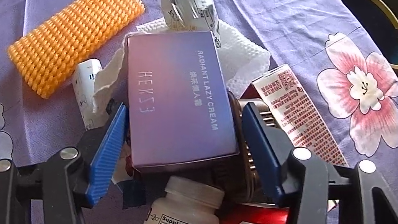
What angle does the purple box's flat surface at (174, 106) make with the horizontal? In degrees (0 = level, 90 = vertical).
2 degrees.
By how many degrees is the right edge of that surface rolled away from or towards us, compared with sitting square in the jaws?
Away from us by 3 degrees.
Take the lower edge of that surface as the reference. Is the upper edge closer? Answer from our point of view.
No.
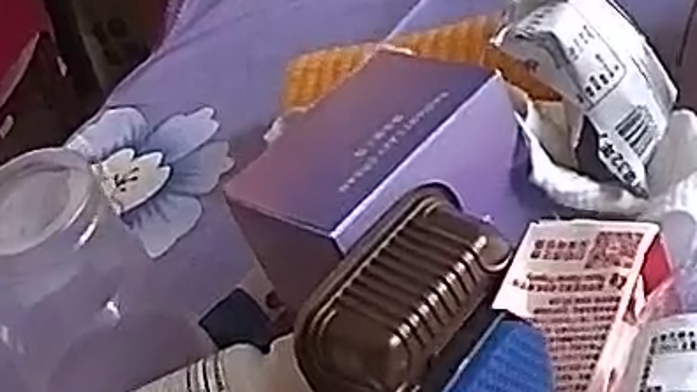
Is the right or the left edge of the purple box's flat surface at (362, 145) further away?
The left edge.
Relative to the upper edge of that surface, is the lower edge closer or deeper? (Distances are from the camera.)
Closer.
